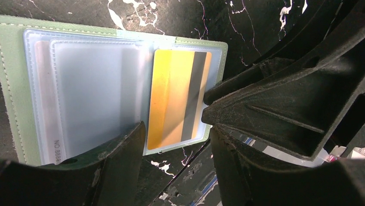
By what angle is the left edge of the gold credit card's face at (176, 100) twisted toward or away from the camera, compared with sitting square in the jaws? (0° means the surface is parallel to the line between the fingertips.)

Toward by 32°.

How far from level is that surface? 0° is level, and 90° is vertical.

1°.

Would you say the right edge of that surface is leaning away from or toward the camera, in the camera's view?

Away.

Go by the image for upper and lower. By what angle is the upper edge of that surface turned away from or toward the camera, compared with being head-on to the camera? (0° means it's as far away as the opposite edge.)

Toward by 24°.

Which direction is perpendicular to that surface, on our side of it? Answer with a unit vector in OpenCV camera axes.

x=0.54, y=0.36, z=-0.76

